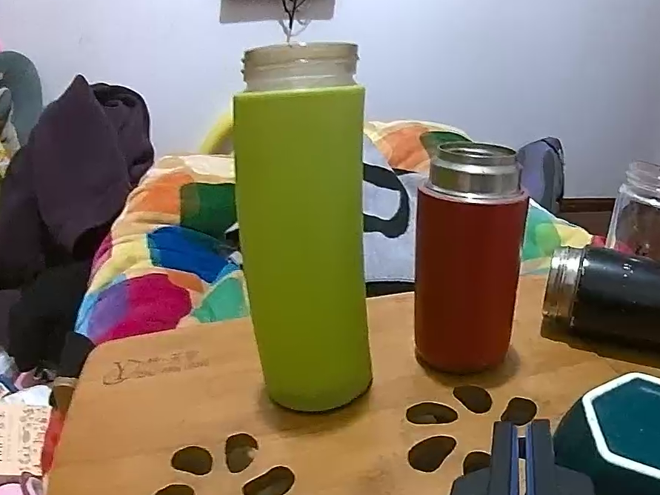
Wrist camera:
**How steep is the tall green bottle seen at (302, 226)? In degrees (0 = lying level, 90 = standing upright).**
90°

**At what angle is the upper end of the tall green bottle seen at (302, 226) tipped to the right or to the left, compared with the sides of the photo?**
3° left

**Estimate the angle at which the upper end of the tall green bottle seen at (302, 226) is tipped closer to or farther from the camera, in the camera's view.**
23° closer

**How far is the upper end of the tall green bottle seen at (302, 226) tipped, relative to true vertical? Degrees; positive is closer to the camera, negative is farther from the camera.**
0

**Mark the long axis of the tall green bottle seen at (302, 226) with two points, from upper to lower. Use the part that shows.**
(305, 43) and (325, 410)

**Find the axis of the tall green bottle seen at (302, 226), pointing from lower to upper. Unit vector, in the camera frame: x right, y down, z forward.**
[-0.06, -0.92, -0.38]

